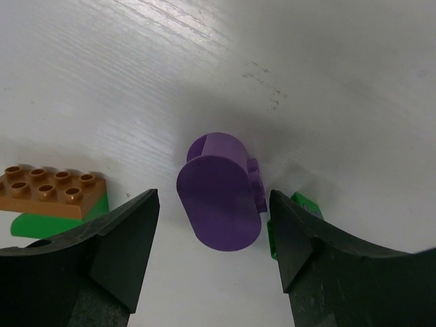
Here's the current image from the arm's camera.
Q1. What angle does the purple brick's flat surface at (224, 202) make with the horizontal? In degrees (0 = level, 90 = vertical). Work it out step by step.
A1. Normal (right, down, forward): x=-0.05, y=0.45, z=-0.89
Up: x=-0.07, y=0.46, z=-0.89
Result: 1°

